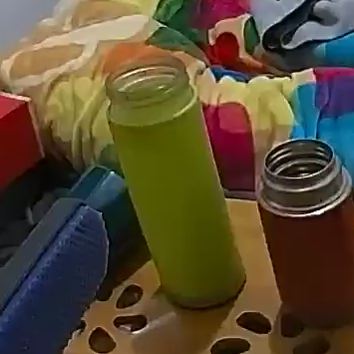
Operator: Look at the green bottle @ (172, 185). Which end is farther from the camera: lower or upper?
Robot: the lower end
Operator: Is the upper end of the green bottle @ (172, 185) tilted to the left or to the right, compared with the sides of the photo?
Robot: to the left
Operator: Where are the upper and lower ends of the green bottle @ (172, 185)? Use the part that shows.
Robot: (143, 61) and (207, 308)
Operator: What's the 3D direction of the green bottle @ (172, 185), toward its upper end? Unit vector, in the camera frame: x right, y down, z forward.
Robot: (-0.20, -0.83, -0.52)
